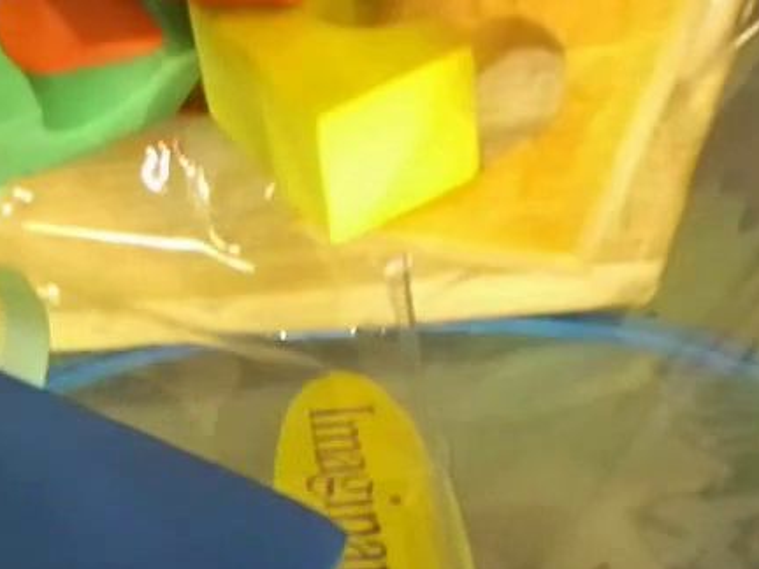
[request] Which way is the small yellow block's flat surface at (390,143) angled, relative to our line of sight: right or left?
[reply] right
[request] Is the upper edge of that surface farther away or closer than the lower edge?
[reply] closer
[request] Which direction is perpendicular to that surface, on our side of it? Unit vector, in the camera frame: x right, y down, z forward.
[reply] [0.53, 0.49, -0.69]
